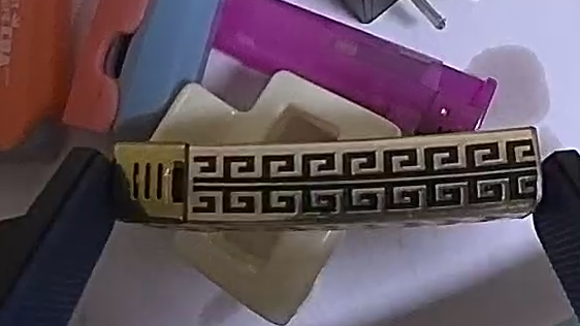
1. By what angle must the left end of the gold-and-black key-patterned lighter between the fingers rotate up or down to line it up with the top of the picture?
turn it up by 2 degrees
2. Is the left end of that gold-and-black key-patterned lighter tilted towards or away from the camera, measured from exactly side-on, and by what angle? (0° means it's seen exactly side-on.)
away from the camera by 6 degrees
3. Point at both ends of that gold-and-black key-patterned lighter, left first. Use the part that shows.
(112,186) and (543,172)
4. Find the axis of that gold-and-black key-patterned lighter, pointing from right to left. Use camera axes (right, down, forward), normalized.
x=-0.99, y=0.03, z=0.15
